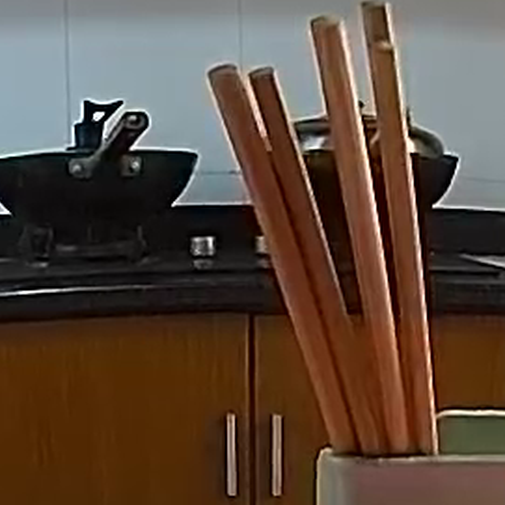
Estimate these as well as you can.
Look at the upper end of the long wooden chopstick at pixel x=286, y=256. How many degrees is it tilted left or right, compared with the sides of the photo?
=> Left by 18 degrees.
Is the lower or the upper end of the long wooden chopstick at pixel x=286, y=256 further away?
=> The lower end.
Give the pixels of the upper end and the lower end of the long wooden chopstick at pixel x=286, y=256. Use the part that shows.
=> x=221, y=64 and x=347, y=452
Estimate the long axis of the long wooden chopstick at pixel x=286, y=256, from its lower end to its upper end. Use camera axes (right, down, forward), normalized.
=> [-0.28, -0.86, -0.43]
